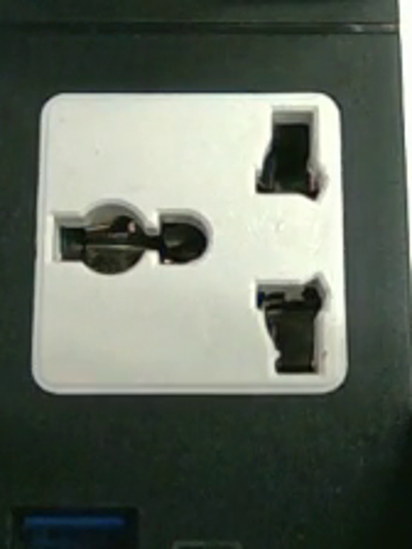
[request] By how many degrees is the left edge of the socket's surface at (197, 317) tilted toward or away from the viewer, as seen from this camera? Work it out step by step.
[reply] Normal (right, down, forward): x=-0.01, y=-0.18, z=-0.98
Result: Away by 1°.
